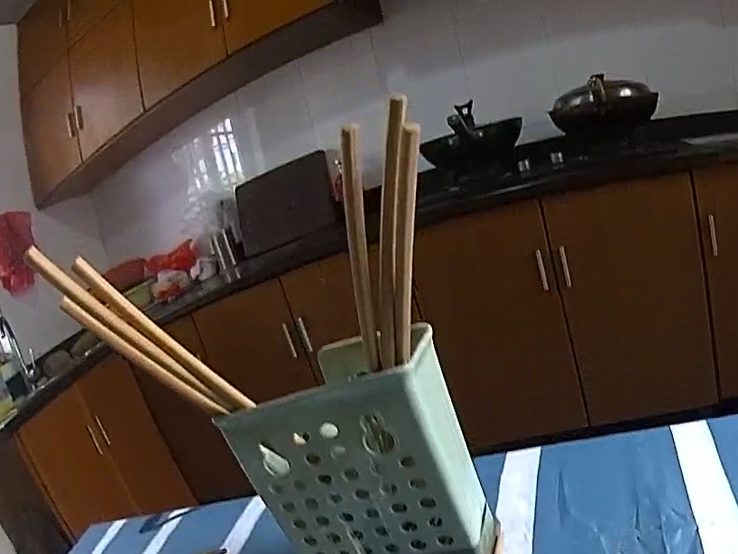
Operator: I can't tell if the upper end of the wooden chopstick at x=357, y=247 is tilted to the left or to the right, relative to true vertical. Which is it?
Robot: To the right
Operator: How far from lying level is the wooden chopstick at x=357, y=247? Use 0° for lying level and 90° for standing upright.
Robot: 64 degrees
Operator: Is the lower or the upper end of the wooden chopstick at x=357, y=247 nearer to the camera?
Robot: The upper end
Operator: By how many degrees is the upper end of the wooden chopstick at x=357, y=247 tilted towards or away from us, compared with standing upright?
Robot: Towards us by 25 degrees
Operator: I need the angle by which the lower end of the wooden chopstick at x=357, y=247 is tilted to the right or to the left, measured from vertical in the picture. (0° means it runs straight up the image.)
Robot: To the right by 6 degrees
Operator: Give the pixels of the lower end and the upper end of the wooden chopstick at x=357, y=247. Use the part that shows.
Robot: x=374, y=370 and x=349, y=124
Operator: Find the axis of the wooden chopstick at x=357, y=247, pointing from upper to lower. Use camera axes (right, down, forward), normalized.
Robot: x=0.12, y=0.84, z=0.54
